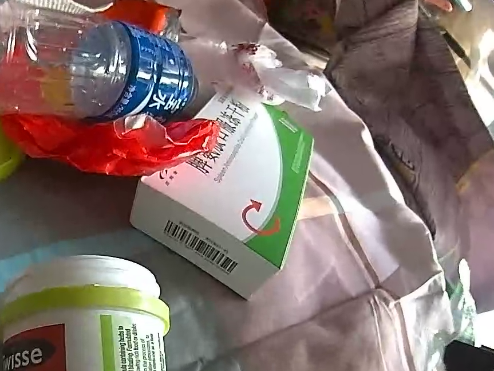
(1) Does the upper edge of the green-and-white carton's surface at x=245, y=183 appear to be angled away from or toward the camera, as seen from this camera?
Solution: Away from the camera.
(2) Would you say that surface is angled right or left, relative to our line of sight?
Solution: Right.
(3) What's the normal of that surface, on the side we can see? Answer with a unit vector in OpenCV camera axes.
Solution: (0.48, -0.64, -0.60)
